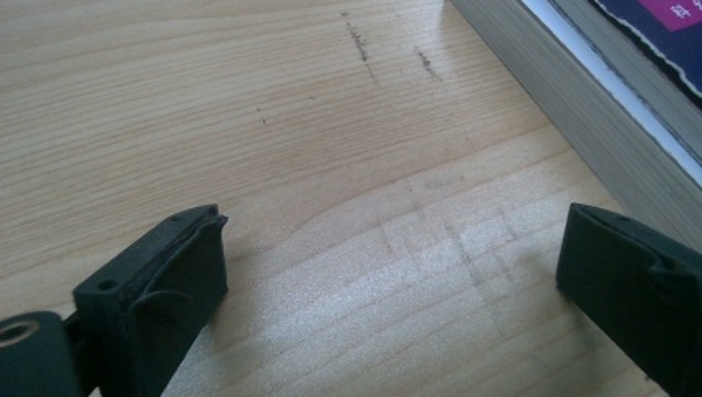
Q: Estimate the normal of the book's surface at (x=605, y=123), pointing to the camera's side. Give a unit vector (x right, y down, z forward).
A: (-0.93, 0.32, -0.19)
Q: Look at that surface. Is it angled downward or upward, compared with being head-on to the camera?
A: downward
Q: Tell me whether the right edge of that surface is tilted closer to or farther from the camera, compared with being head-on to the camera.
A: closer to the camera
